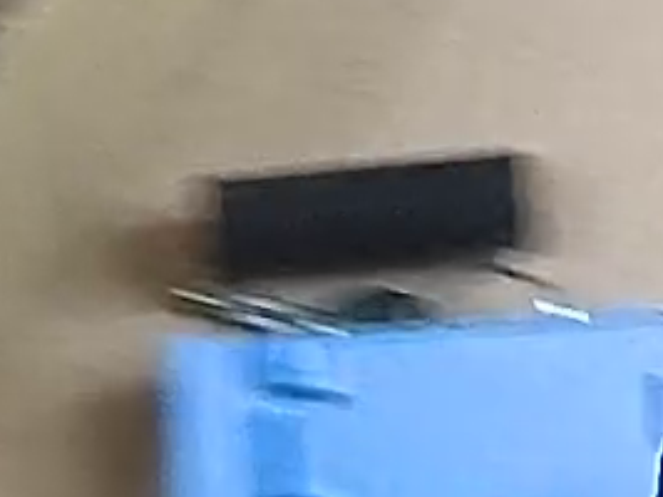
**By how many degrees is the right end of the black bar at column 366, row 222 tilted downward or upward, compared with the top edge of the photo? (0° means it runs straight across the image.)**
6° up

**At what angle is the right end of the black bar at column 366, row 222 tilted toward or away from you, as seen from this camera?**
3° away

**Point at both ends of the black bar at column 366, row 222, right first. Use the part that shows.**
column 539, row 203 and column 194, row 239

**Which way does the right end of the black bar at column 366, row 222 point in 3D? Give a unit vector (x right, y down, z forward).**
x=0.99, y=-0.10, z=0.03

